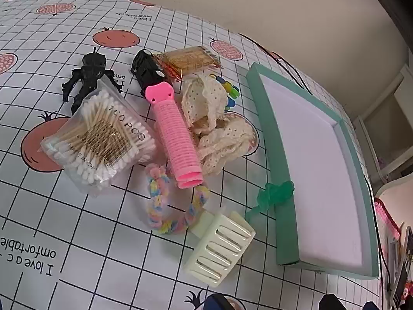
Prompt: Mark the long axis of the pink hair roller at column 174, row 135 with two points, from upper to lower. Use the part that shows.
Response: column 155, row 83 and column 190, row 187

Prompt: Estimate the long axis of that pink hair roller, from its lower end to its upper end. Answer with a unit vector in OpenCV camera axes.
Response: (-0.27, -0.79, 0.56)

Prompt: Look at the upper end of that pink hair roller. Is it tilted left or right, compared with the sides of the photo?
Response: Left

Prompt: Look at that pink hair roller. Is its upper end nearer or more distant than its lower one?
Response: More distant

